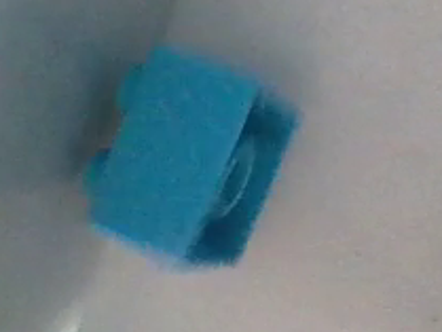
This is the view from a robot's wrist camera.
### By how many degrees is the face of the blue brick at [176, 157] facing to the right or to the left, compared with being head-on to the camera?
11 degrees to the left

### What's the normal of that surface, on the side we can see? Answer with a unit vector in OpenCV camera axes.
x=-0.14, y=0.04, z=-0.99

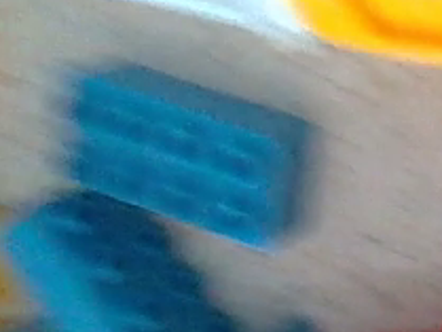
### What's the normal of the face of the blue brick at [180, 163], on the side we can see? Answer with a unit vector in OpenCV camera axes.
x=-0.60, y=0.22, z=-0.77

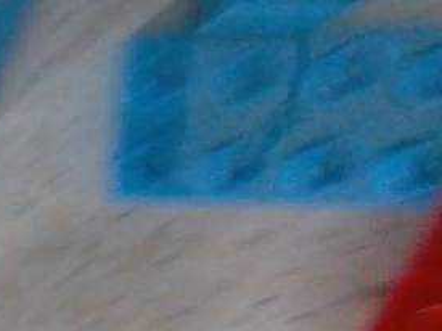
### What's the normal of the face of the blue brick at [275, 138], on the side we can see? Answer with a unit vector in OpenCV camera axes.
x=0.15, y=0.09, z=-0.98

